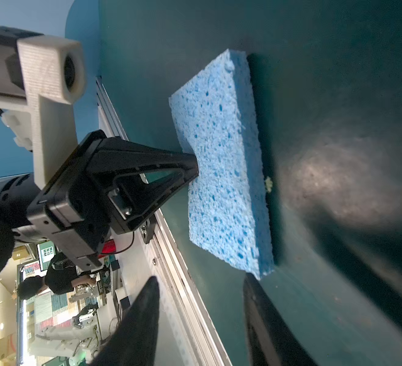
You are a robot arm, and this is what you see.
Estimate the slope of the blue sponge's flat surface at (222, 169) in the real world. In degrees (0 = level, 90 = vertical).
1 degree.
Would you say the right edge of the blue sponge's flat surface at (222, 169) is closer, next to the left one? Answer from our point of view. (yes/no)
Yes.
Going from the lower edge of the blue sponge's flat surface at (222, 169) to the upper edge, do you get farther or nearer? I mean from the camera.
Nearer.
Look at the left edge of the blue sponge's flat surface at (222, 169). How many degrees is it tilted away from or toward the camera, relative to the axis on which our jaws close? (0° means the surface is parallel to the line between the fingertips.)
57 degrees away.
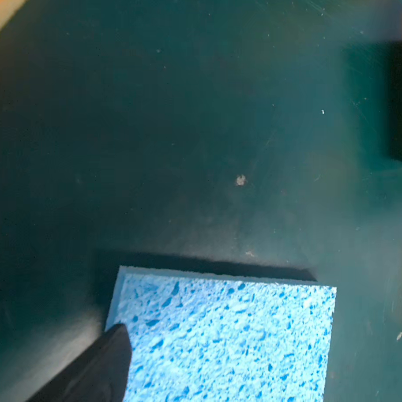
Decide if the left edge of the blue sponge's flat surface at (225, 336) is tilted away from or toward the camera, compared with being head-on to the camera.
Toward.
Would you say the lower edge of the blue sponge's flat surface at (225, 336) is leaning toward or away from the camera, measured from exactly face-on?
Away.
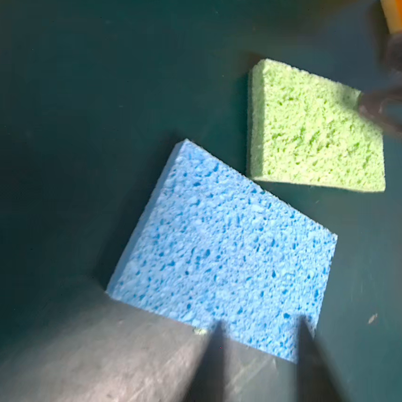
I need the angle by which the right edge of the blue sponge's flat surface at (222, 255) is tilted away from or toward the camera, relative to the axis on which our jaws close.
32 degrees away.
